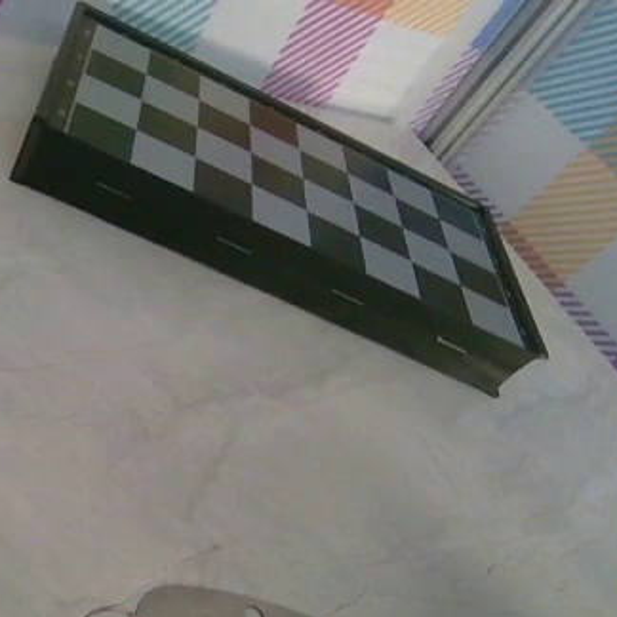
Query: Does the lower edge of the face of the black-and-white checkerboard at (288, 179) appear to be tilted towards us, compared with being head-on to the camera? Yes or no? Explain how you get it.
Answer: Normal (right, down, forward): x=0.56, y=-0.68, z=-0.48
Result: yes
